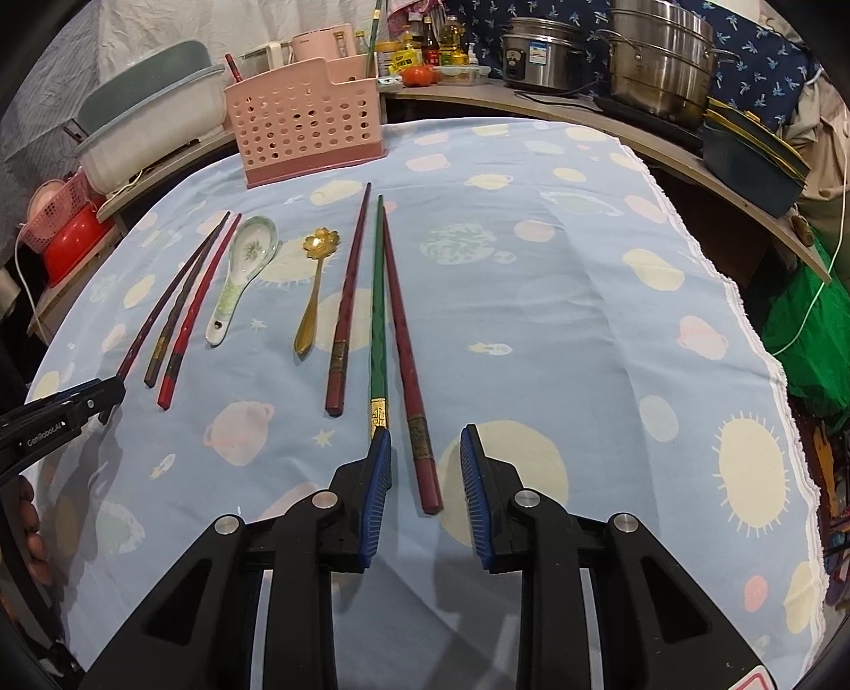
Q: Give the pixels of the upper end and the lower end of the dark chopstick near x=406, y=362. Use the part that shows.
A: x=382, y=209 and x=434, y=514
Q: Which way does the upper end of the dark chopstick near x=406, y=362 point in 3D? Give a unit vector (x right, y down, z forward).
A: [-0.16, -0.73, 0.66]
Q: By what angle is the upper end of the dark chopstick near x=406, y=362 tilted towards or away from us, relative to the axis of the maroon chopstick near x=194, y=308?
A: away by 2 degrees
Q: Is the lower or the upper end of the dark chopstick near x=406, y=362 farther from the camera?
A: upper
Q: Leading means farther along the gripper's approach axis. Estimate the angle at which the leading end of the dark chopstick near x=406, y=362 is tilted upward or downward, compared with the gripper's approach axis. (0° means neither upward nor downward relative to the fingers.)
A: up by 35 degrees
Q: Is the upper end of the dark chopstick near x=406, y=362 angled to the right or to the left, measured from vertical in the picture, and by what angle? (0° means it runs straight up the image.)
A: left by 10 degrees
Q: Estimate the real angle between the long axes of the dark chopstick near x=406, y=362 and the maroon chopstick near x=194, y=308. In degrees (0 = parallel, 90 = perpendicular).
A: 2 degrees
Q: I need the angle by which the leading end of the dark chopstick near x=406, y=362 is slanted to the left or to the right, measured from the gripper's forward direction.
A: left by 12 degrees
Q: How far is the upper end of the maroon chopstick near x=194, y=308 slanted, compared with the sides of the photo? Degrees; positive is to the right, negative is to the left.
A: 22
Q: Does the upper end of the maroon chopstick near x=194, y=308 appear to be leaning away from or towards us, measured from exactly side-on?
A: away
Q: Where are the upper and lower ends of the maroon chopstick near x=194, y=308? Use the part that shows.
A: x=240, y=213 and x=162, y=409
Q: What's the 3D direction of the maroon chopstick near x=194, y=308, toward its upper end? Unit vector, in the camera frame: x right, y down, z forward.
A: [-0.19, -0.74, 0.64]
